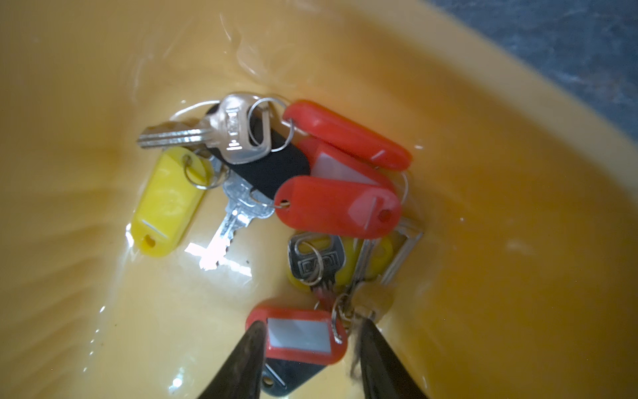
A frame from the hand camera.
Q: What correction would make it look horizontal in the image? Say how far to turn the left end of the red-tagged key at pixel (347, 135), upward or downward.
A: turn it 27 deg down
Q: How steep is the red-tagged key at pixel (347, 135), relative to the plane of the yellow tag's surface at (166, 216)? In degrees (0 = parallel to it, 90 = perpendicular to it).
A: 4 deg
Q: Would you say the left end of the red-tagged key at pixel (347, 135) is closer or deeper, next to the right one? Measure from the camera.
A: closer
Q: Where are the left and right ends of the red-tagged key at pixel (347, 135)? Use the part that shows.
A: (286, 103) and (408, 167)
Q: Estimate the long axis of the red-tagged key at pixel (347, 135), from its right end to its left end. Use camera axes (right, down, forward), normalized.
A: (-0.91, -0.40, -0.14)
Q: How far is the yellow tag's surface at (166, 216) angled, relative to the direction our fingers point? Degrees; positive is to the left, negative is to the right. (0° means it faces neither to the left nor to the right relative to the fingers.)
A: -5
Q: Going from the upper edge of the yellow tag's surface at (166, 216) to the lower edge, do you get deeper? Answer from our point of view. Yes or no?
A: yes
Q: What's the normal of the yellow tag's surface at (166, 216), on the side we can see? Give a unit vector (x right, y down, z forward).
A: (0.11, 0.27, -0.96)
